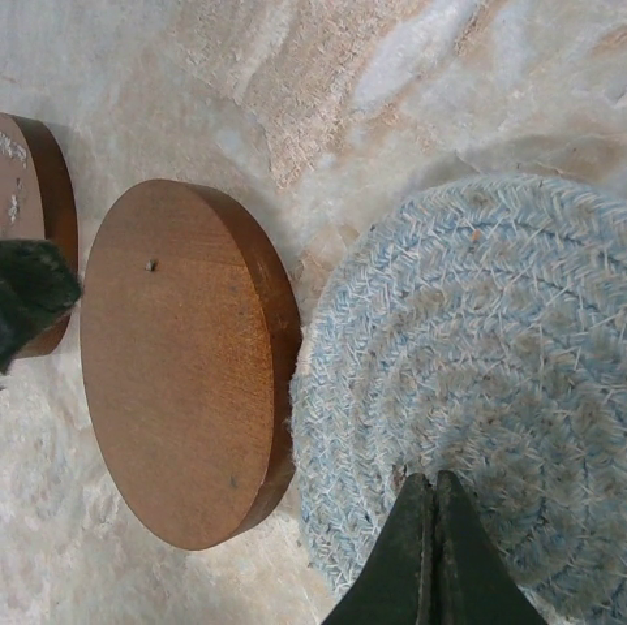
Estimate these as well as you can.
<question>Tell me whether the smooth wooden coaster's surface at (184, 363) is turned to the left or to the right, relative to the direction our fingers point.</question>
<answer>Left</answer>
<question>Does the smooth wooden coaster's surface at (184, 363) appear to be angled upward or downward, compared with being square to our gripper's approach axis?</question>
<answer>Up</answer>
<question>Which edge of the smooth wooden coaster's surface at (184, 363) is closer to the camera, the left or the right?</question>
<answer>Right</answer>
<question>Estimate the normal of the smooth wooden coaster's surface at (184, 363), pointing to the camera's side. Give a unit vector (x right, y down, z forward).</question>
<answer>(-0.74, 0.06, -0.67)</answer>
